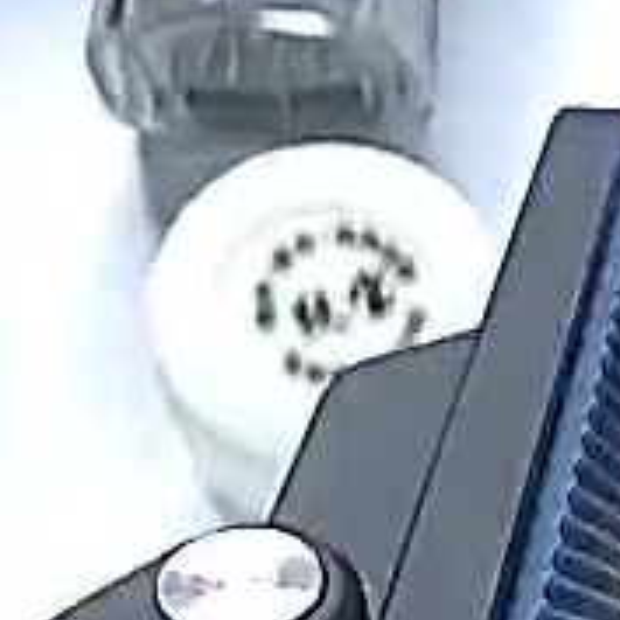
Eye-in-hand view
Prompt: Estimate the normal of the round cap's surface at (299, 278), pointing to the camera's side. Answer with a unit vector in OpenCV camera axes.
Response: [-0.12, -0.39, -0.91]

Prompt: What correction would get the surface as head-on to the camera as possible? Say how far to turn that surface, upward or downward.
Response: turn it 24° downward

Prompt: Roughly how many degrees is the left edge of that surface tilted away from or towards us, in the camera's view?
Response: 8° away from us

